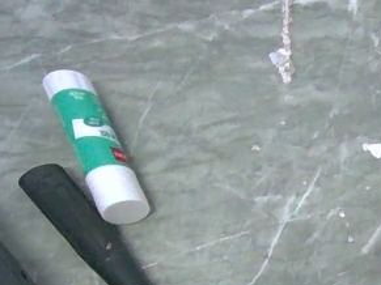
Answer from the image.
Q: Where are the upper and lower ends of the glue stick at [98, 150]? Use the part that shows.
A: [61, 69] and [130, 222]
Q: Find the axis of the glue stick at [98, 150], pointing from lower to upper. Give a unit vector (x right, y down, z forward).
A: x=-0.27, y=-0.73, z=0.63
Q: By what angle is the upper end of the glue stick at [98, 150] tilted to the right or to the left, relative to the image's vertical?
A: 24° left.
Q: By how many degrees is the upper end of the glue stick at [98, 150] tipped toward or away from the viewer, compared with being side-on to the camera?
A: 40° away.
